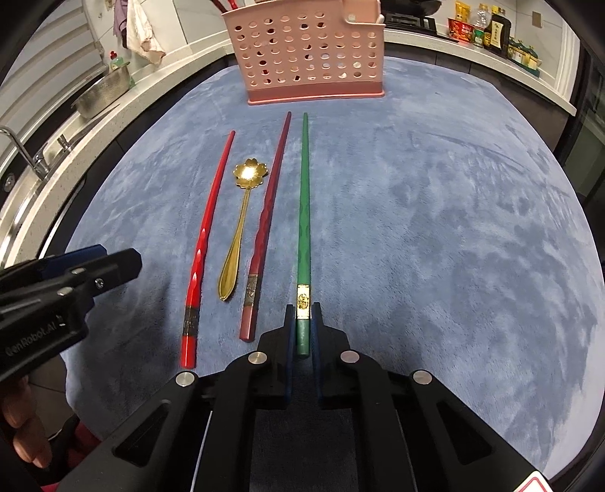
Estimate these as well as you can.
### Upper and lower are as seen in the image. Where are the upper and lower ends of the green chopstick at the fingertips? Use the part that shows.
(305,112) and (303,356)

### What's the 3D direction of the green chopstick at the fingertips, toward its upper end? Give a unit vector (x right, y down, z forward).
(0.01, -0.85, 0.52)

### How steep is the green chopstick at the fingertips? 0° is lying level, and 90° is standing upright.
1°

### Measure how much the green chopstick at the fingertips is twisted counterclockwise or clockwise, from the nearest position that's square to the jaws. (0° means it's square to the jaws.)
CW by 1°

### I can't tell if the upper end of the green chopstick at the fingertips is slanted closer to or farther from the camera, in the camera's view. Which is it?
farther

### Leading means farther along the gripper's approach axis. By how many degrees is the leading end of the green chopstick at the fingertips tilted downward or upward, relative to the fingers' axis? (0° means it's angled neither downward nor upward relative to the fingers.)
up by 46°

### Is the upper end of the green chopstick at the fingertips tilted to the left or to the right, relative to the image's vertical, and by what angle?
0°

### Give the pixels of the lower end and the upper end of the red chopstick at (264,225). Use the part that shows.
(245,341) and (290,111)

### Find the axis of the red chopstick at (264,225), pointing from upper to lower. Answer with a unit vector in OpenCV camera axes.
(-0.07, 0.85, -0.52)

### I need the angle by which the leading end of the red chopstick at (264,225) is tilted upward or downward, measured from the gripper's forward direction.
up by 46°

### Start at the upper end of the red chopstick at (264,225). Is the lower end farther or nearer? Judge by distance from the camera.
nearer

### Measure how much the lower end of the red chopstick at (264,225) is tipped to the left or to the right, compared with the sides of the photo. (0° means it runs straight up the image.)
left by 11°

